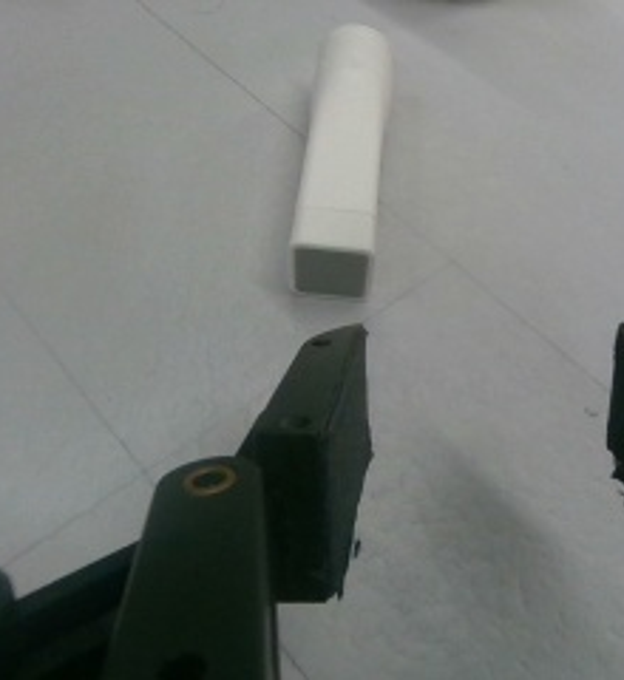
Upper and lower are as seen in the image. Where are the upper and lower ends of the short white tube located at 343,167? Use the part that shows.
360,25 and 328,296

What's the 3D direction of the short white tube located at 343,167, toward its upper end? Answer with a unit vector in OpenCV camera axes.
x=0.11, y=-0.85, z=0.52

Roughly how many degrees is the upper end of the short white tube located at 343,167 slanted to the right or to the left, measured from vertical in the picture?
7° right

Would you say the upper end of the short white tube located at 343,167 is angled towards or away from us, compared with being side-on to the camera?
away

